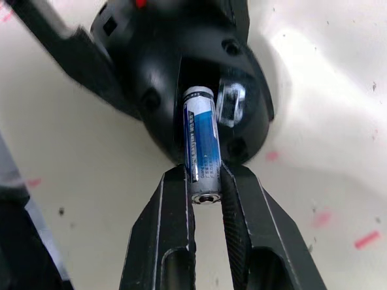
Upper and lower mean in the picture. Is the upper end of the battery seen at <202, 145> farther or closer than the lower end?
farther

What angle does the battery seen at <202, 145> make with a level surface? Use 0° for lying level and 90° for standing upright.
19 degrees

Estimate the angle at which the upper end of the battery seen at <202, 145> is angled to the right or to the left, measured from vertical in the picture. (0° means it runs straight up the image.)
4 degrees left

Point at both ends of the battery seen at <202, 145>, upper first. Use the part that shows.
<197, 86> and <206, 203>

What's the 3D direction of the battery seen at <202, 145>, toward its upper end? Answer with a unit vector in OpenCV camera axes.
[-0.05, -0.87, 0.48]

